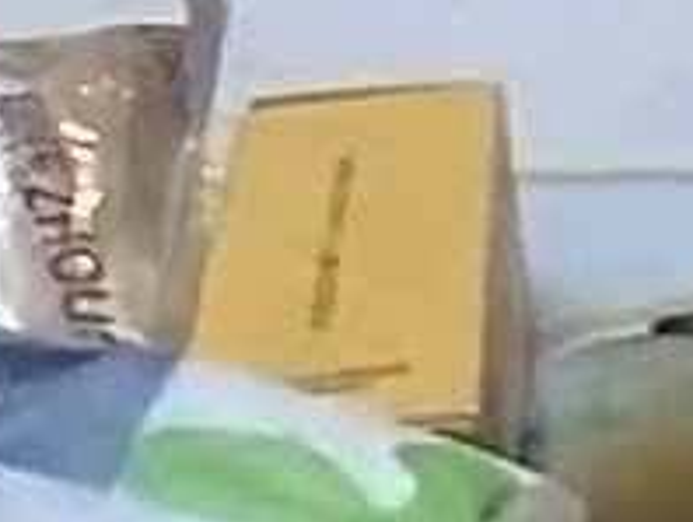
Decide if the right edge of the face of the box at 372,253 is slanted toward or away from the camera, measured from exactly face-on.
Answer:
Toward
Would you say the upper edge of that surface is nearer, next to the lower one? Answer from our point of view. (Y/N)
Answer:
N
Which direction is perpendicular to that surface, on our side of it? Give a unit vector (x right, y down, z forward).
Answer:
(-0.19, -0.85, -0.50)
